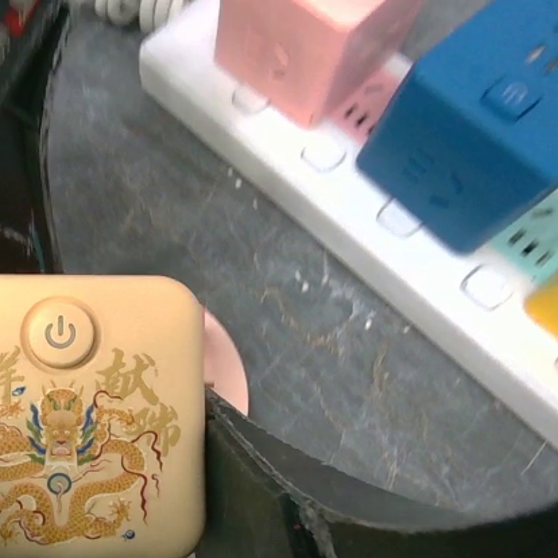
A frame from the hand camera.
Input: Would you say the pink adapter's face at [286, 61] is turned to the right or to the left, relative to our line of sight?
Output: left
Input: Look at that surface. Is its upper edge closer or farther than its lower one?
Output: closer
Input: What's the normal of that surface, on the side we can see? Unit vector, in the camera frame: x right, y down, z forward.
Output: x=-0.66, y=0.65, z=-0.38
